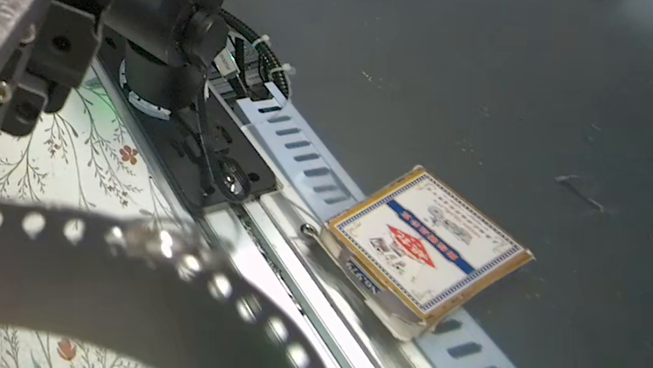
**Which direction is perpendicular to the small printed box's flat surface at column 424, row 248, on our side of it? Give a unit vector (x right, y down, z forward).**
(0.26, -0.56, -0.79)

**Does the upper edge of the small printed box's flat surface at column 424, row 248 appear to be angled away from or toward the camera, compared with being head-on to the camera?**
away

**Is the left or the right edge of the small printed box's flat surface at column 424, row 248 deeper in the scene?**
right

